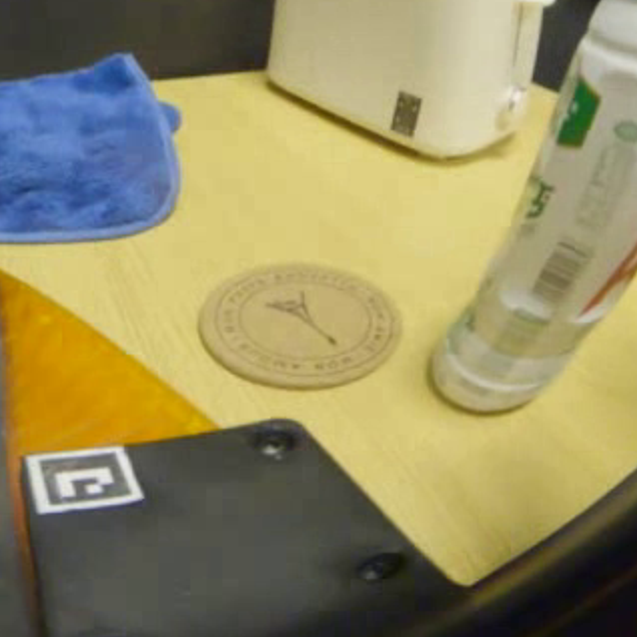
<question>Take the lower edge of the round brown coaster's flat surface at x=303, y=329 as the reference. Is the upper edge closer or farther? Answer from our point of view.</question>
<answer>farther</answer>
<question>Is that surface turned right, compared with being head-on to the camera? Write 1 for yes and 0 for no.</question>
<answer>1</answer>
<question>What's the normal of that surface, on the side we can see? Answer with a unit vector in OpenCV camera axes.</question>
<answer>[0.20, -0.72, -0.67]</answer>
